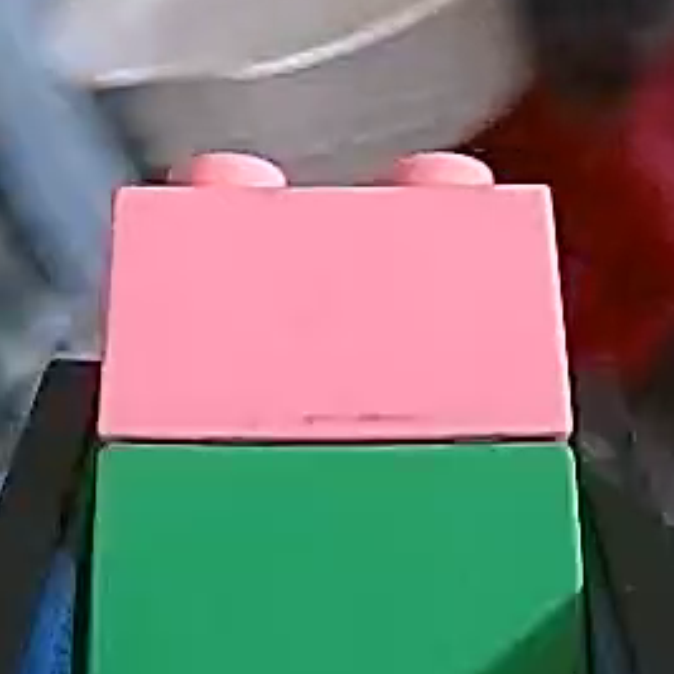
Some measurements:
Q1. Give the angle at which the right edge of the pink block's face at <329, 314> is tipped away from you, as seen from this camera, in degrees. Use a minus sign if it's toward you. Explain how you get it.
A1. Normal (right, down, forward): (0.00, -0.38, -0.92)
Result: 0

